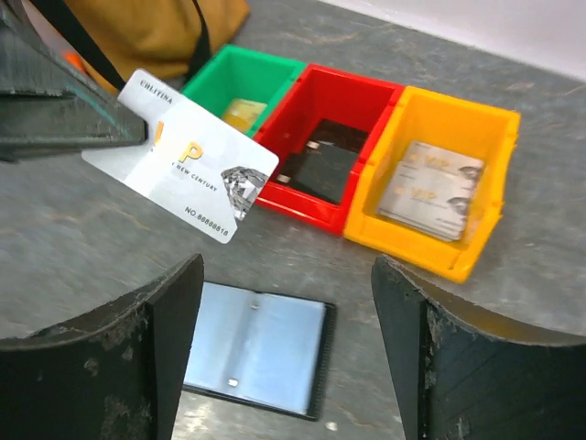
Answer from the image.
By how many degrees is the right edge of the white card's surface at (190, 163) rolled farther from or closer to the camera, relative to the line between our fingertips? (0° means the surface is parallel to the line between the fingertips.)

3 degrees farther from the camera

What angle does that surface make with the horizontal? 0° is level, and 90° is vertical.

35 degrees

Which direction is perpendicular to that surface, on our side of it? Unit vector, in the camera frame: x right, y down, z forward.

x=0.06, y=0.02, z=-1.00

